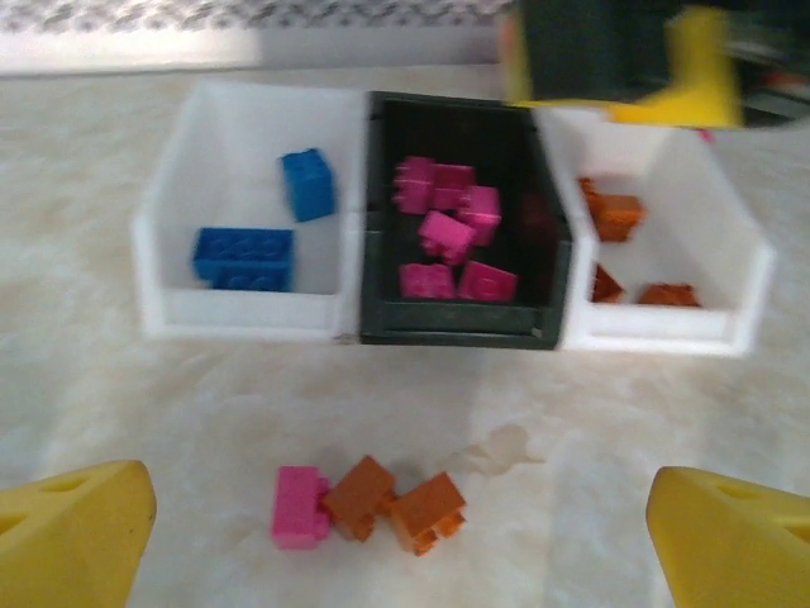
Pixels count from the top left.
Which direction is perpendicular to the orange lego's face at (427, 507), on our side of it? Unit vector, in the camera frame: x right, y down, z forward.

(0.09, -0.60, -0.80)

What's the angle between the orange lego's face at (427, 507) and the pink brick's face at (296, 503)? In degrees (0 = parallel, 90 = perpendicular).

0°

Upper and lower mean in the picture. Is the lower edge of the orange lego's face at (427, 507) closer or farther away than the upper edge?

Closer

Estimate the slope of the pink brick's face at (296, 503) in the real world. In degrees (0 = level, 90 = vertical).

1°

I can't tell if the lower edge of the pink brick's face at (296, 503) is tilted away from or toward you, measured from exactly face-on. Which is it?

Toward me

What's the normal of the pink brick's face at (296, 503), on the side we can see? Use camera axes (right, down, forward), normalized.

(0.09, -0.60, -0.79)

